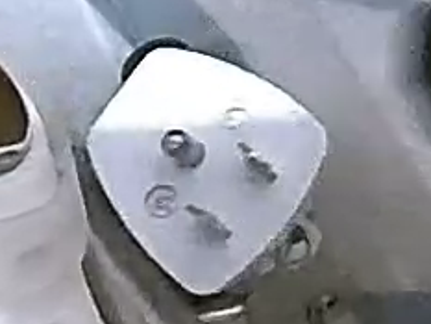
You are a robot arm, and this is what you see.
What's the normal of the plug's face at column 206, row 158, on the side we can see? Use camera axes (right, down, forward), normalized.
(-0.02, 0.12, -0.99)
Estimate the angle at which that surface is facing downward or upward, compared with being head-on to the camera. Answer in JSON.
{"direction": "down", "degrees": 7}
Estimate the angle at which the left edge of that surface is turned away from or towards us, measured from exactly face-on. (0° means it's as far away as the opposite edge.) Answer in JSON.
{"direction": "away", "degrees": 2}
